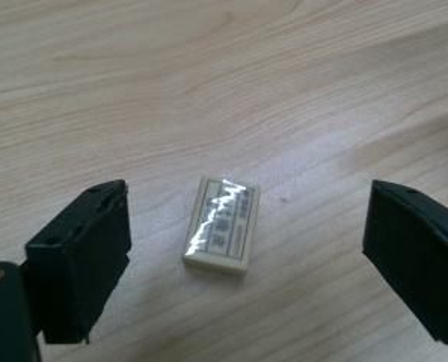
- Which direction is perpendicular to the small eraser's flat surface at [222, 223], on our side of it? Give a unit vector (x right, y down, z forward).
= [0.05, -0.46, -0.89]
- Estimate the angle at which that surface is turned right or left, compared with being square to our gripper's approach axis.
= right by 2°
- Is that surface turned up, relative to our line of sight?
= yes
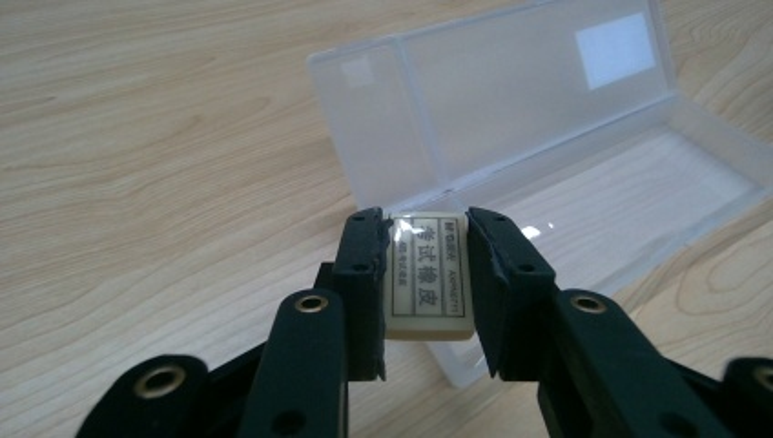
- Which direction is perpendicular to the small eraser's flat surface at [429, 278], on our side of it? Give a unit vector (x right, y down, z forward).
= [-0.01, -0.59, -0.81]
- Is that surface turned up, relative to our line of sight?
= yes
